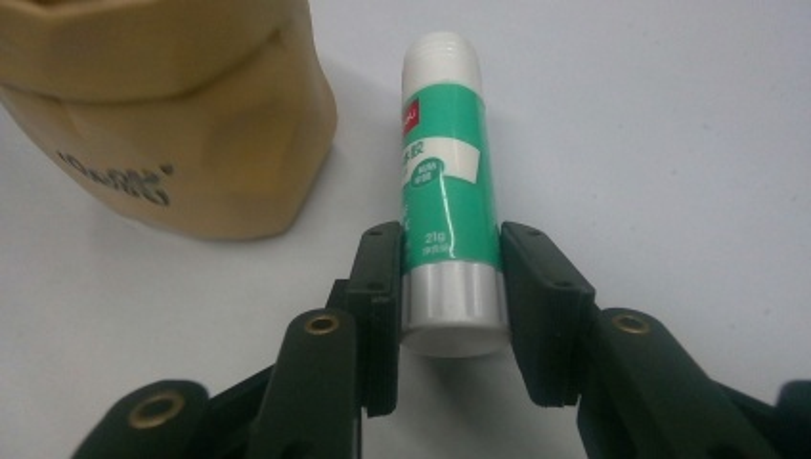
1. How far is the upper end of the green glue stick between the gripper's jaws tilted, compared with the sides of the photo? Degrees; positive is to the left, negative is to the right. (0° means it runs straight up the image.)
3
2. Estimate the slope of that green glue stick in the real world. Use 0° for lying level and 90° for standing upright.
7 degrees
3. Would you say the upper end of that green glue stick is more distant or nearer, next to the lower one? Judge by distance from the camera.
more distant
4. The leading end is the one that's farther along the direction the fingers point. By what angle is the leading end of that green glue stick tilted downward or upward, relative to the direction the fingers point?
upward by 47 degrees
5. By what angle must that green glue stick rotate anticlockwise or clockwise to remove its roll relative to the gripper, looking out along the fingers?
0 degrees
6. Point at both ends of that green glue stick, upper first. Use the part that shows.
<440, 32> and <454, 357>
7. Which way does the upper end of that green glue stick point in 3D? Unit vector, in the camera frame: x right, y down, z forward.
x=0.00, y=-0.91, z=0.42
